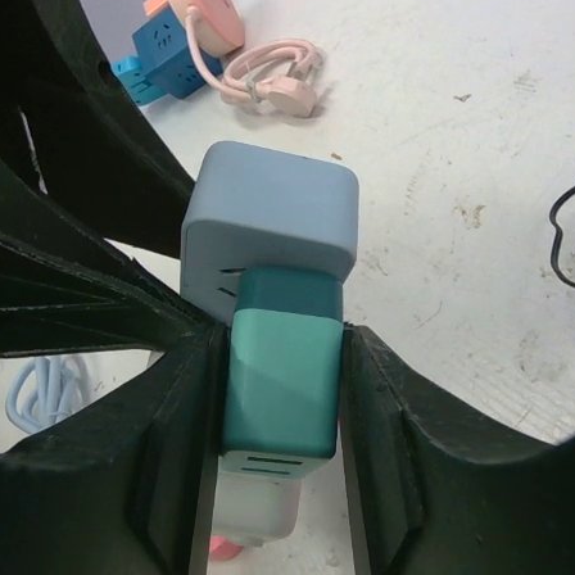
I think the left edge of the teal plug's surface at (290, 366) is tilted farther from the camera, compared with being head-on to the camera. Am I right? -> no
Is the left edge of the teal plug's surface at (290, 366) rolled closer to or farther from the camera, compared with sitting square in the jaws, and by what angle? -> closer by 8°
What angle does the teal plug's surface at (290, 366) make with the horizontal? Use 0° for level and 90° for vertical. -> 43°
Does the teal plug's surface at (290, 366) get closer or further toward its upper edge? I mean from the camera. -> further
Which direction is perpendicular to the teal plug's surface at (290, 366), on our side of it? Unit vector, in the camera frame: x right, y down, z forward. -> x=0.15, y=-0.38, z=-0.91
